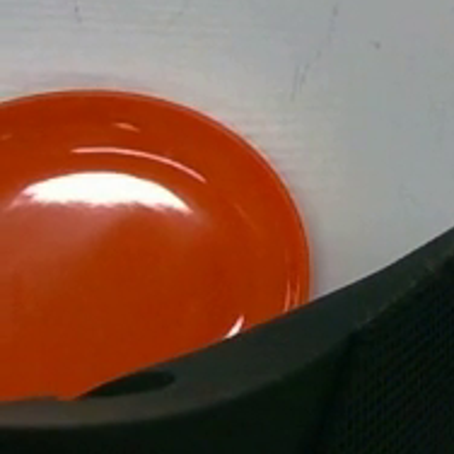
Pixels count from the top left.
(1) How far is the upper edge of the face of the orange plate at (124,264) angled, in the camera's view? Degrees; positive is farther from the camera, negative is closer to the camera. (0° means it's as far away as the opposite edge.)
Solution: -2
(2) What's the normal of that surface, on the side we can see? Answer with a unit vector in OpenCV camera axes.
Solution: (-0.01, 0.01, -1.00)
